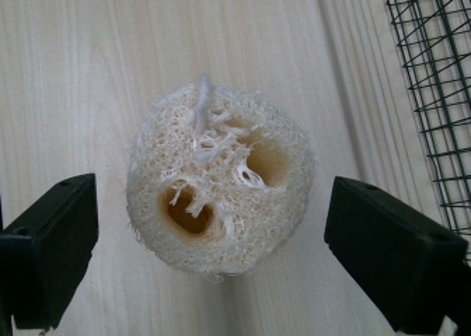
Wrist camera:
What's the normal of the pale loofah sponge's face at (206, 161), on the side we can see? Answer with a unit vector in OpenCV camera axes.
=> x=0.18, y=0.08, z=-0.98
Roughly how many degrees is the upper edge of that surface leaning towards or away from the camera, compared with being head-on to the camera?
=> Towards the camera by 3 degrees.
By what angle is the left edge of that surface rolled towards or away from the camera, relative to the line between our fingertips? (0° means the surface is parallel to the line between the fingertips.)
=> 0 degrees.
